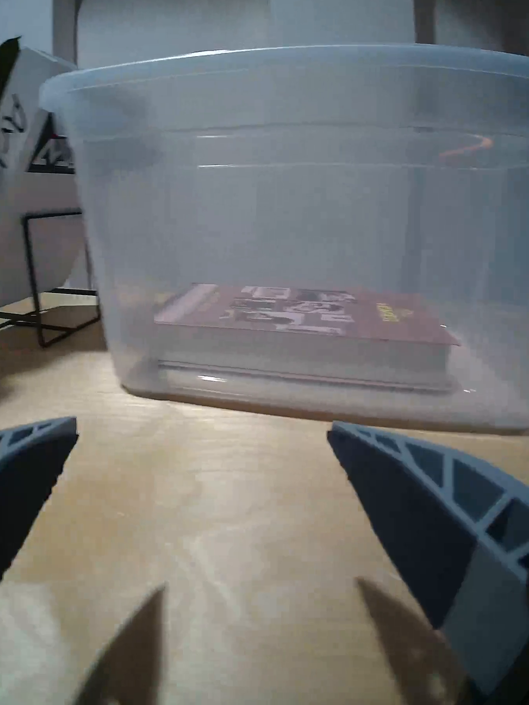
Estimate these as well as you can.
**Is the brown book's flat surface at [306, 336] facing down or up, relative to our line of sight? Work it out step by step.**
Normal (right, down, forward): [-0.04, 0.45, -0.89]
Result: Down.

